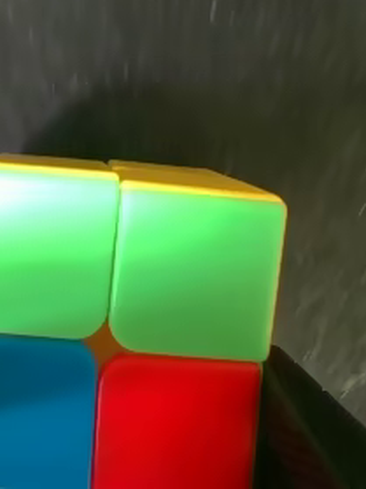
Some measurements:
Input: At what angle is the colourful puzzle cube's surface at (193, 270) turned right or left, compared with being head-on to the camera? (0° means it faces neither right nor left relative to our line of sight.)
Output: Right by 14 degrees.
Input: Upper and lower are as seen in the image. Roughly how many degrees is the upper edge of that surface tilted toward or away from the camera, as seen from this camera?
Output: Toward by 8 degrees.
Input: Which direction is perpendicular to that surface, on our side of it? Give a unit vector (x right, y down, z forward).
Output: (0.23, 0.10, -0.97)
